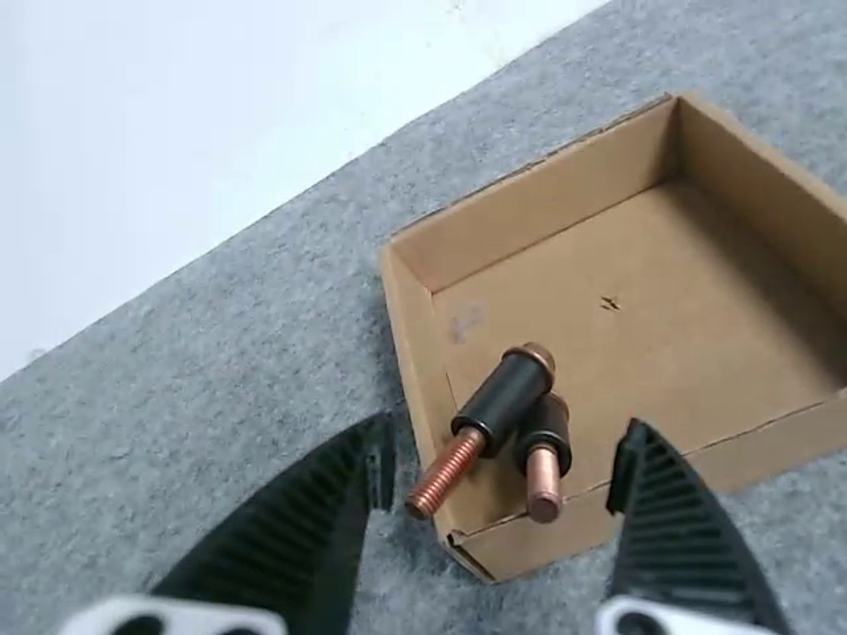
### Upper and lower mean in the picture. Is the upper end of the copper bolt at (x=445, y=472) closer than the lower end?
nope

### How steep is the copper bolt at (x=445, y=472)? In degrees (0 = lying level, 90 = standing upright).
18 degrees

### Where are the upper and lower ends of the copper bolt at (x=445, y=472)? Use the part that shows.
(x=479, y=431) and (x=410, y=514)

